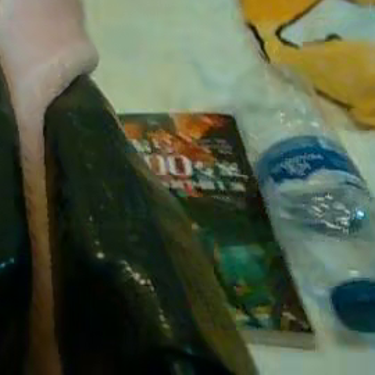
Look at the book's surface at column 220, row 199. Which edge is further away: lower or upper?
Upper
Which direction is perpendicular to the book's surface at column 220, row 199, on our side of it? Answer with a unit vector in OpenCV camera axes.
(0.07, -0.73, -0.68)
